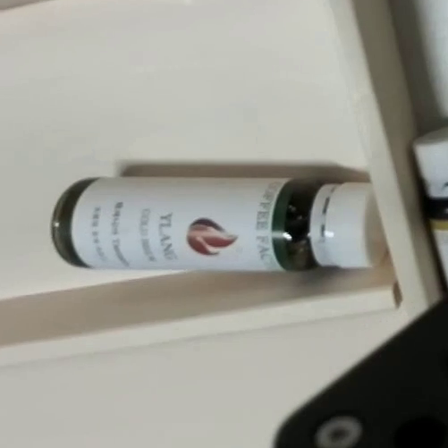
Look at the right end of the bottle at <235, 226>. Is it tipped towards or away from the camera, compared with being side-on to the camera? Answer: towards the camera
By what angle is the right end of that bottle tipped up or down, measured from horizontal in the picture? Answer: 0 degrees
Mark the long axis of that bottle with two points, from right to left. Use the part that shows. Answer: <385, 227> and <51, 226>
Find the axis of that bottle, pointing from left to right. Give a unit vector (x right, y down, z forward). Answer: (0.88, 0.03, -0.47)
